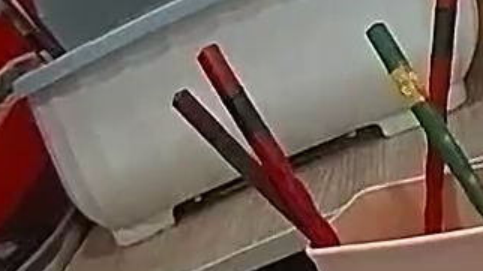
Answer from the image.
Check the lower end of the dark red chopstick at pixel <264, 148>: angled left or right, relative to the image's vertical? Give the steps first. Ends: lower <328, 249>; upper <205, 46>
Result: right
